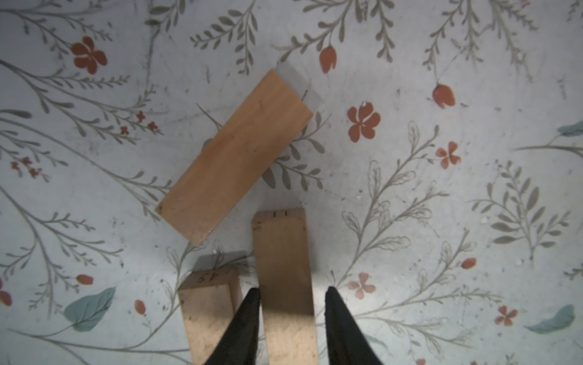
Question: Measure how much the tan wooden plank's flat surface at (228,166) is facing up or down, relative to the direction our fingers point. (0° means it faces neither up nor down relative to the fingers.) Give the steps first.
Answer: Normal (right, down, forward): x=0.03, y=0.16, z=-0.99
Fingers: x=0.00, y=-0.46, z=0.89
Result: 18 deg up.

